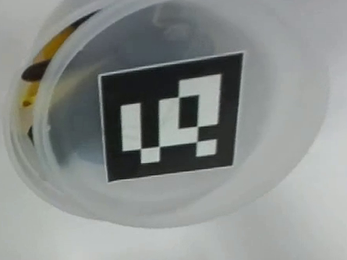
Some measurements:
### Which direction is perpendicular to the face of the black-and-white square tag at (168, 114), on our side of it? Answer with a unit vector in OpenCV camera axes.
x=0.23, y=0.49, z=-0.84

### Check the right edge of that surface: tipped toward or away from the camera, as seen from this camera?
away

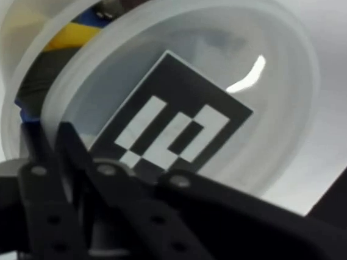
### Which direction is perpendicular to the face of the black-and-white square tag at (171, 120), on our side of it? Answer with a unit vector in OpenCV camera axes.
x=0.48, y=0.51, z=-0.72

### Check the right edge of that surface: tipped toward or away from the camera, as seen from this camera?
away

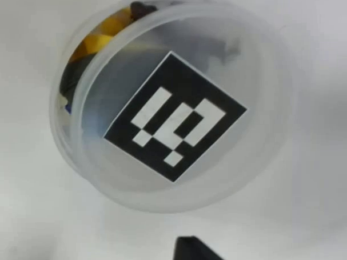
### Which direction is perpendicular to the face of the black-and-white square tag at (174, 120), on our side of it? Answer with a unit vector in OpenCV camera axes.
x=0.33, y=0.35, z=-0.88

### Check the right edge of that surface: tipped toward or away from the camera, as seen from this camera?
away

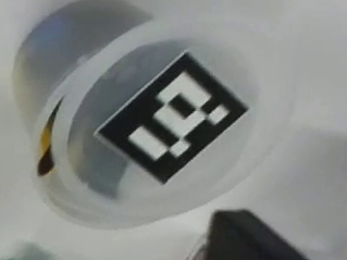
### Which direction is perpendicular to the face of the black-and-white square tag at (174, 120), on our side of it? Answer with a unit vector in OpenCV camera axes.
x=0.44, y=0.54, z=-0.72

